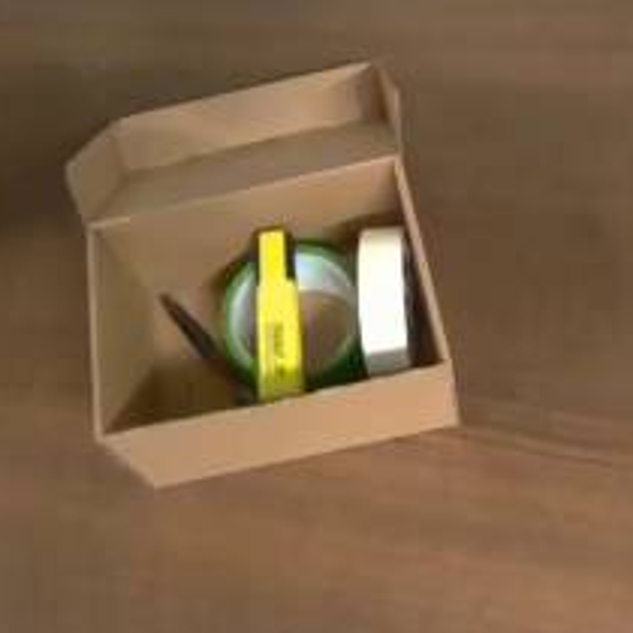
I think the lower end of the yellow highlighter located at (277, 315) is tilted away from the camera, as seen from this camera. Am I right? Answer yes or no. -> No.
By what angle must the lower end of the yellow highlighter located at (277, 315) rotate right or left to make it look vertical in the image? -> Turn it 2 deg left.
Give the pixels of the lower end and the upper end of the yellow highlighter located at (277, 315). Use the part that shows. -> (280, 401) and (274, 230)
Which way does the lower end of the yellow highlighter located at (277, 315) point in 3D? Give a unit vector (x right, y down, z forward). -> [0.05, 0.96, -0.28]
